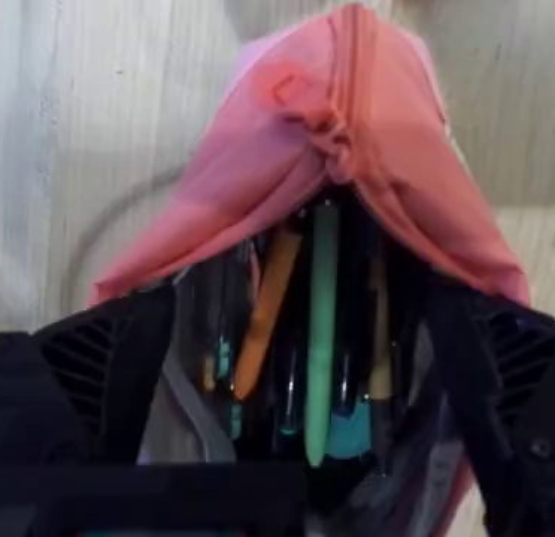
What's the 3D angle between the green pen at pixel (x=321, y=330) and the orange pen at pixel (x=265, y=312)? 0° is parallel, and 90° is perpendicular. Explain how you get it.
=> Ends: upper (x=327, y=202); lower (x=315, y=466)
Axis, lower to upper (right, down, forward): (0.02, -0.97, -0.24)
Other ends: upper (x=290, y=229); lower (x=239, y=399)
Other axis, lower to upper: (0.28, -0.93, -0.25)
Result: 15°.
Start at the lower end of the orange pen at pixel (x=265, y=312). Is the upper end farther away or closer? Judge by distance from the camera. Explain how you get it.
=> Ends: upper (x=290, y=229); lower (x=239, y=399)
Axis, lower to upper (right, down, forward): (0.28, -0.93, -0.25)
Result: Closer.
